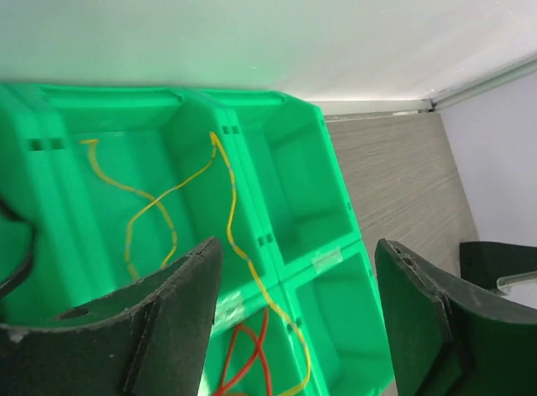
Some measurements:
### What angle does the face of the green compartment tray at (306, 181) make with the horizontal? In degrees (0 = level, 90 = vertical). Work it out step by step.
Normal (right, down, forward): [-0.70, 0.20, -0.68]
Up: [0.63, -0.23, -0.74]
Result: 89°

